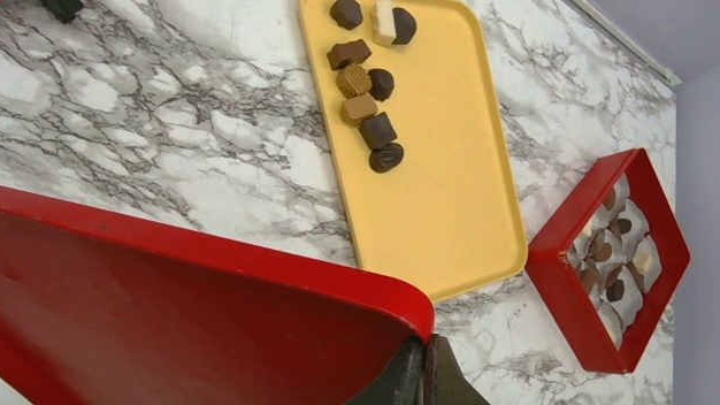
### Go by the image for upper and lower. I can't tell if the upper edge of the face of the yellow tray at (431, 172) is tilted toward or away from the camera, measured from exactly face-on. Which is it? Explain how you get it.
Normal (right, down, forward): x=0.49, y=-0.19, z=-0.85
Result: Away from the camera

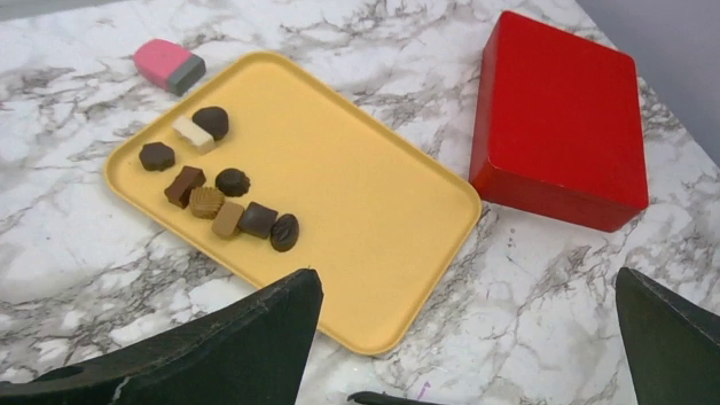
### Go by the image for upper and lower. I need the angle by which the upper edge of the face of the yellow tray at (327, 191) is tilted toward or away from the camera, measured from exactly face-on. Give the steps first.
Normal (right, down, forward): x=0.13, y=-0.45, z=-0.88
Result: 28° away from the camera

